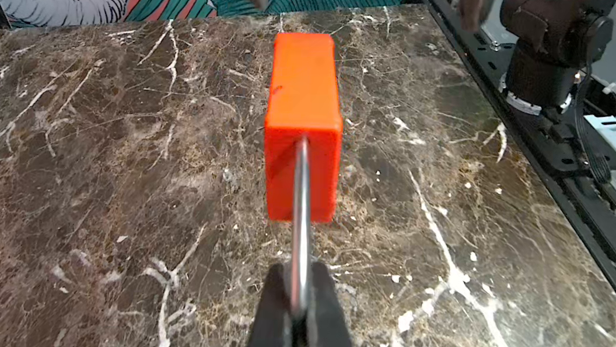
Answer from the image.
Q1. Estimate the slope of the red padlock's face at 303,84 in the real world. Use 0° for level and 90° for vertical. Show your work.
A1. Normal (right, down, forward): [0.01, -0.67, -0.74]
Up: [-0.02, -0.64, -0.77]
Result: 3°

